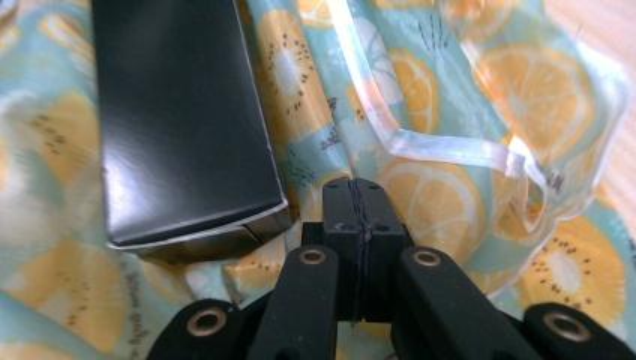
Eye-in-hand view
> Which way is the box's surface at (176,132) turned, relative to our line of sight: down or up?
up
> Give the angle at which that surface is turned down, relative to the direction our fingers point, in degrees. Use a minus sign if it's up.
-37
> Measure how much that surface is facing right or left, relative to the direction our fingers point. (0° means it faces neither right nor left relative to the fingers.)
1° right
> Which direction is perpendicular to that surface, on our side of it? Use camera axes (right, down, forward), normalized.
(0.02, -0.32, -0.95)
